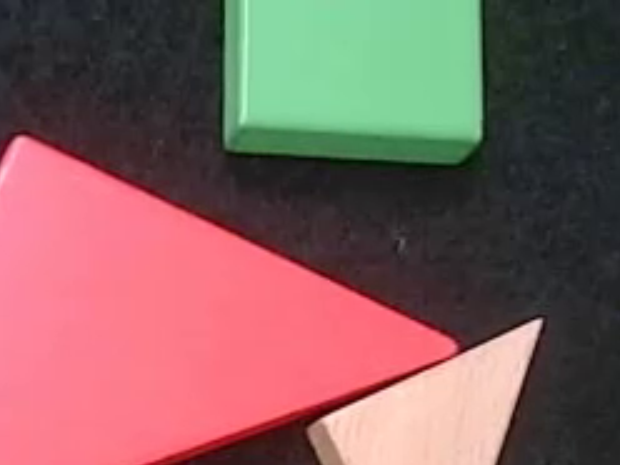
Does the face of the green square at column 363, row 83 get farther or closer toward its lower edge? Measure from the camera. closer
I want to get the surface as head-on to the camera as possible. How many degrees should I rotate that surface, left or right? turn it 22 degrees left
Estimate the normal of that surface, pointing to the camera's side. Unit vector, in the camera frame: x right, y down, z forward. (0.31, -0.35, -0.89)
